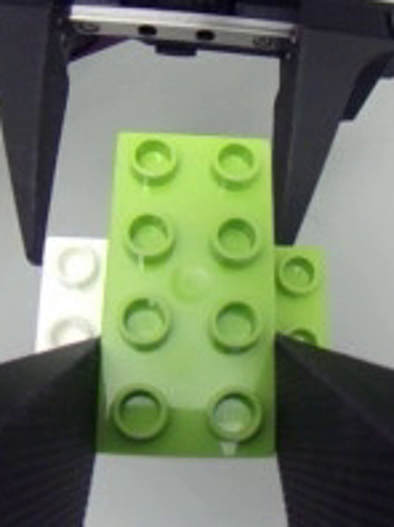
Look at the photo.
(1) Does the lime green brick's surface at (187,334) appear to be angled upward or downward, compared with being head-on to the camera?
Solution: Upward.
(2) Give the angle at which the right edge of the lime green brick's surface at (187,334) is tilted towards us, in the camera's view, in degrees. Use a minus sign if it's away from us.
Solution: -2
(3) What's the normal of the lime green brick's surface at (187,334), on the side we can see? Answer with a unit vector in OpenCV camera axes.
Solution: [0.06, -0.34, -0.94]
